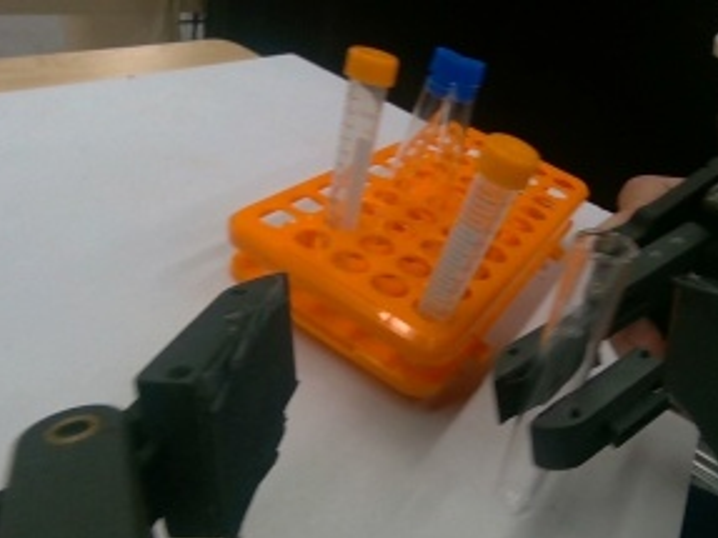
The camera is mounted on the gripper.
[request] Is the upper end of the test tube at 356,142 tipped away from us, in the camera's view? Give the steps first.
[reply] Ends: upper 375,49; lower 339,229
Axis, lower to upper (right, down, forward): x=0.19, y=-0.83, z=-0.53
Result: no
